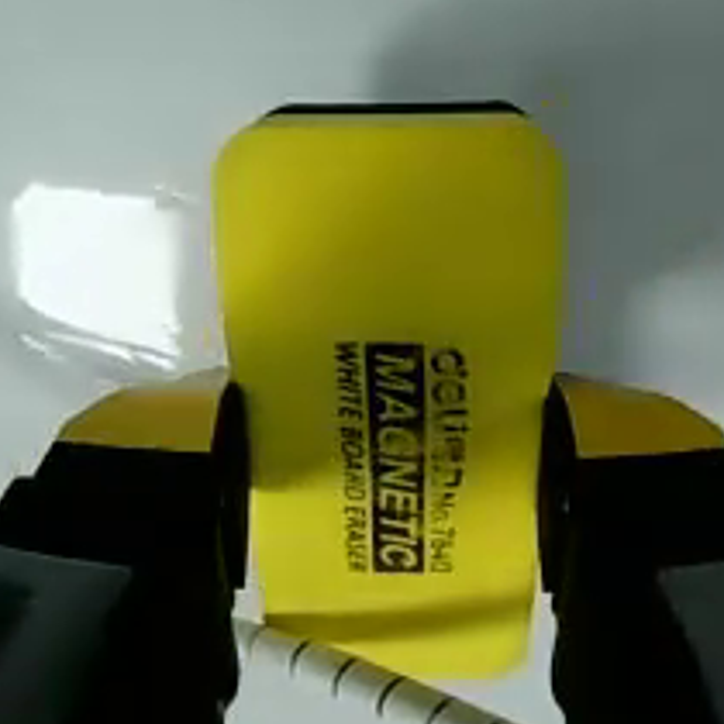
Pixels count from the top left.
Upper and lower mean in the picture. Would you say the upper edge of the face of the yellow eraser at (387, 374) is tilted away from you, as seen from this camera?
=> nope
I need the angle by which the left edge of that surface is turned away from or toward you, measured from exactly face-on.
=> 3 degrees away
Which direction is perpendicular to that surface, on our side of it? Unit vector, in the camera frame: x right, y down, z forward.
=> x=-0.08, y=0.40, z=-0.91
